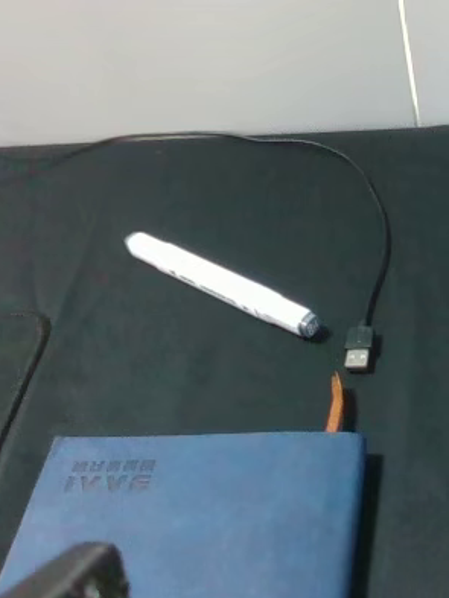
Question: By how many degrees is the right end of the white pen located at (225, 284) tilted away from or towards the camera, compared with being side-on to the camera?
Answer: Towards the camera by 43°

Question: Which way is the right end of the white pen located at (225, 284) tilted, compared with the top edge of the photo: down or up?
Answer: Down

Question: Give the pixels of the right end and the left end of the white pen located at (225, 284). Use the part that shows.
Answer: (318, 329) and (126, 237)

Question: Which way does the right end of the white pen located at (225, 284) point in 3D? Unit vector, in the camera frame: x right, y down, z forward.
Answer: x=0.67, y=0.33, z=-0.66

